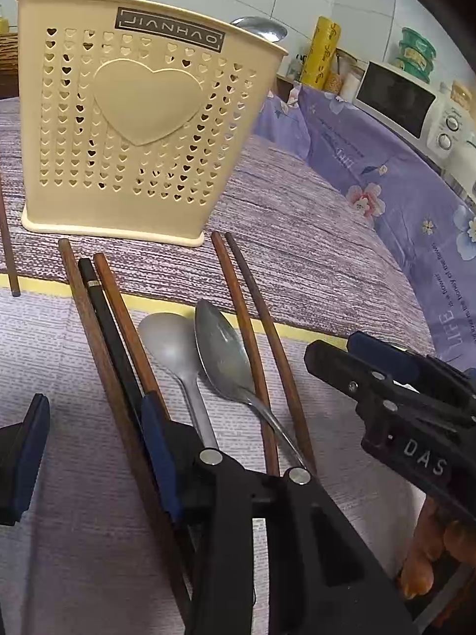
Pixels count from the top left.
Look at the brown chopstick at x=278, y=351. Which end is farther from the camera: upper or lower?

The upper end.

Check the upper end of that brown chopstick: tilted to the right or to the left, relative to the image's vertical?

To the left.

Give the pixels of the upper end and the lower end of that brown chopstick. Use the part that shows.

x=226, y=232 and x=310, y=475

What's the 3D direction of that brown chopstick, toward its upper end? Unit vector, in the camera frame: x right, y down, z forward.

[-0.30, -0.81, 0.51]

